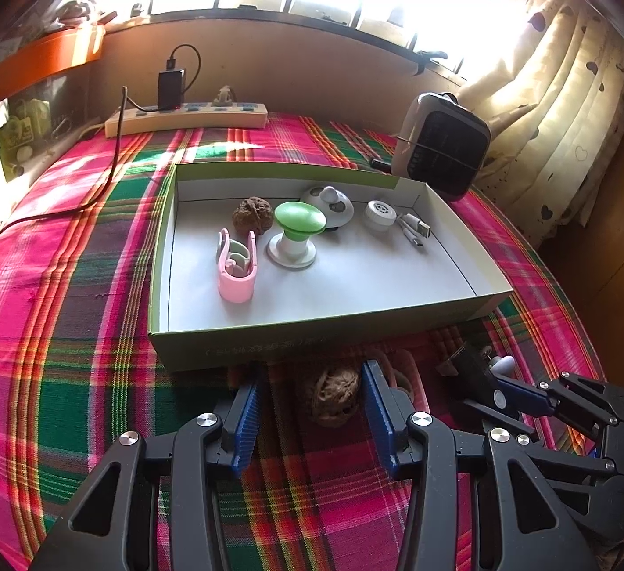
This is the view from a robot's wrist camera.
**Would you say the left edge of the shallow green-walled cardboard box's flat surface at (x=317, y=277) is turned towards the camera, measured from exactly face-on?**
Yes.

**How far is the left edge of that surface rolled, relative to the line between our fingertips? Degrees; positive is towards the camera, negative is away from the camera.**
13

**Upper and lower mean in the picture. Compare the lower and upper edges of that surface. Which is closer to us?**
Lower.

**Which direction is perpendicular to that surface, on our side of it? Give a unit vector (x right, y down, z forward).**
[0.24, -0.62, -0.74]

